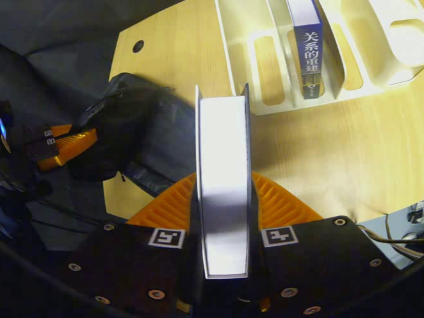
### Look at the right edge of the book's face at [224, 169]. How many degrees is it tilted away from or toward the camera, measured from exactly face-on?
2° toward the camera

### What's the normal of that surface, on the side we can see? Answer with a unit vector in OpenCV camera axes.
(-0.10, -0.01, -1.00)

